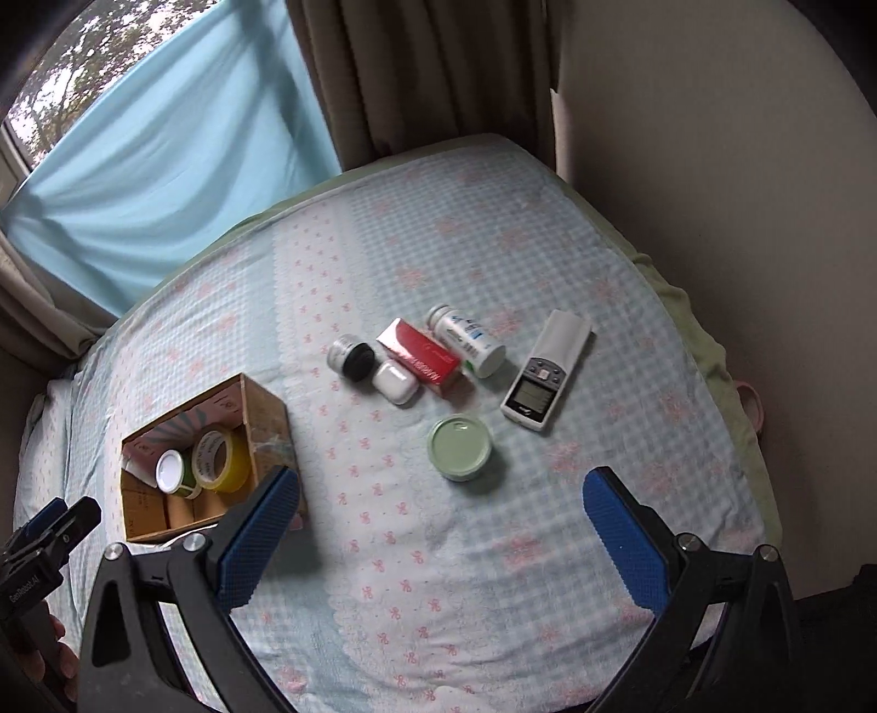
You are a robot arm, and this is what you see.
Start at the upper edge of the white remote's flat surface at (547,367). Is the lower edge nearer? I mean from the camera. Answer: Yep
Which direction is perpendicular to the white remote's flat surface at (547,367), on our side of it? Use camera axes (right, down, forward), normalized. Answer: [-0.17, -0.50, -0.85]
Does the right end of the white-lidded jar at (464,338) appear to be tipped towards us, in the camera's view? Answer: Yep
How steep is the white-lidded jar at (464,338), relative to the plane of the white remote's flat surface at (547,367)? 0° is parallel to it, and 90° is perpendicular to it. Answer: 1 deg
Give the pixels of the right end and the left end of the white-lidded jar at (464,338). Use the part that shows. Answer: (498,368) and (430,309)
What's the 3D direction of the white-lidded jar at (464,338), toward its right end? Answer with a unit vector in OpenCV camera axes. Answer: [0.63, 0.60, -0.50]
